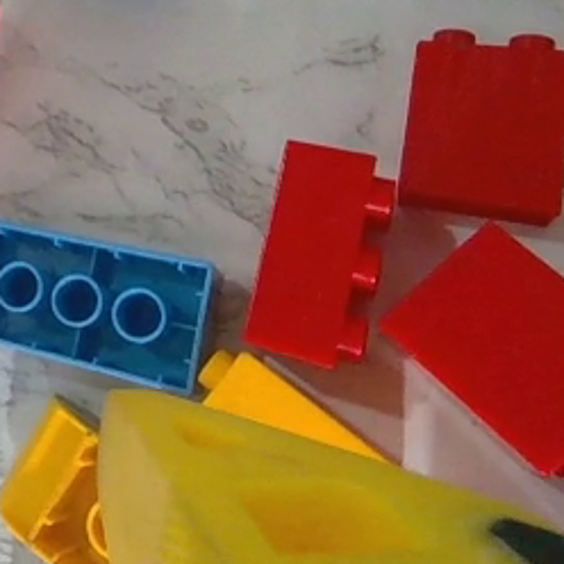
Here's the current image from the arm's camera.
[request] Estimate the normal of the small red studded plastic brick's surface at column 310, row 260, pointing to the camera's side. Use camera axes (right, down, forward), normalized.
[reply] x=-0.09, y=-0.12, z=-0.99
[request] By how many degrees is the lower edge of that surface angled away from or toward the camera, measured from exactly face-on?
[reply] toward by 8 degrees
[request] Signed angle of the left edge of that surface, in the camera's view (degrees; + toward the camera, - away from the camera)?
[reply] -4
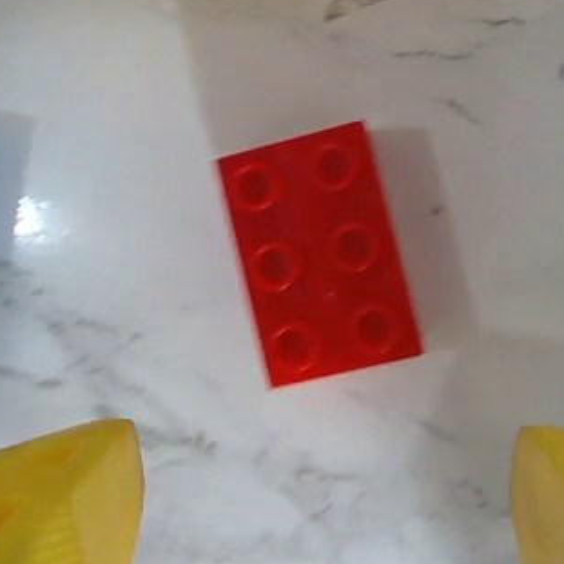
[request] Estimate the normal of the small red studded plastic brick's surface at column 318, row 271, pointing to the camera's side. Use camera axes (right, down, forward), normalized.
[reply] x=-0.16, y=0.09, z=-0.98
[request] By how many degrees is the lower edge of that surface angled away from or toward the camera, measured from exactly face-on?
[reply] away by 4 degrees
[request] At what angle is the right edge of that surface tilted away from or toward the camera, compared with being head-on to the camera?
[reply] toward by 6 degrees
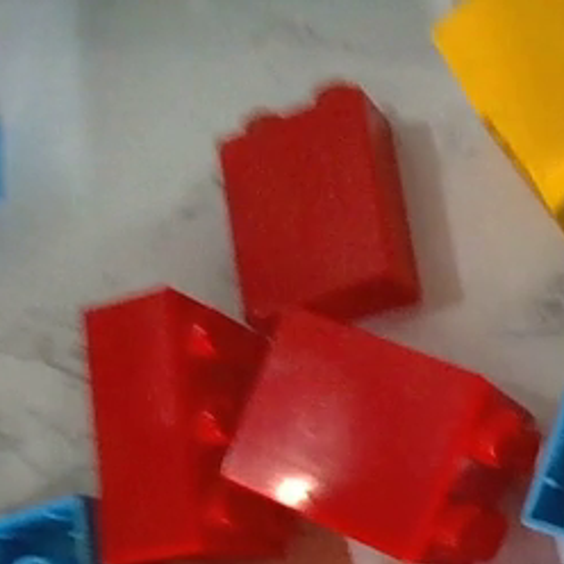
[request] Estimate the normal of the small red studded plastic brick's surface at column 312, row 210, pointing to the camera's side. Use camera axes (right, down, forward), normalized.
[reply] x=-0.50, y=-0.31, z=-0.81
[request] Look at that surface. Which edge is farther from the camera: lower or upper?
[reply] upper
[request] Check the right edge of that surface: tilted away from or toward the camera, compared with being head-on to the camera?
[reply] toward
